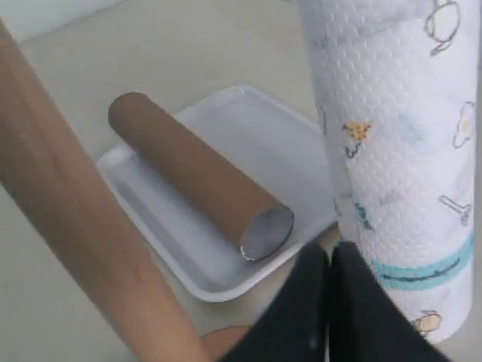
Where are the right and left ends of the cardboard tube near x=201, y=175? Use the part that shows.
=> x=280, y=246 and x=116, y=99
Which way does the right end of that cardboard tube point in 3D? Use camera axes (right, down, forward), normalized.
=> x=0.54, y=0.45, z=-0.71
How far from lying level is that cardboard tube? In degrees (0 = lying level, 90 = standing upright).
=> 2°
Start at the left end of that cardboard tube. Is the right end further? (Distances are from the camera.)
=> nope
